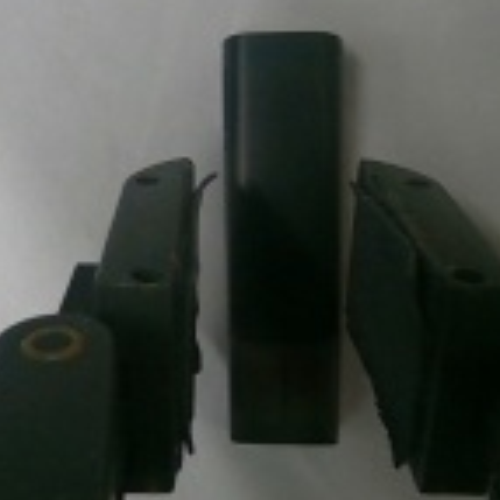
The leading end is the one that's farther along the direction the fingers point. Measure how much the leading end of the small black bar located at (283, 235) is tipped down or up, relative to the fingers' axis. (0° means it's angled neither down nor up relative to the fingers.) 69 degrees up
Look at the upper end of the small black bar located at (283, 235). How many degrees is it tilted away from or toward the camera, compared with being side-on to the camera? 1 degree away
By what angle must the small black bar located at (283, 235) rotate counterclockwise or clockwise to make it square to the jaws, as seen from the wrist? 0 degrees
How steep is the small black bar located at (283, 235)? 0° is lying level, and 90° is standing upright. 3 degrees
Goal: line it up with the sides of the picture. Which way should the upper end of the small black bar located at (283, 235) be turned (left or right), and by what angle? 0 degrees
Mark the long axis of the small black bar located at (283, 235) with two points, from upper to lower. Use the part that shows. (282, 32) and (284, 443)
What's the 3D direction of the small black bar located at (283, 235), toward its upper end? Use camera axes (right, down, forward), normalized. (0.00, -1.00, 0.00)
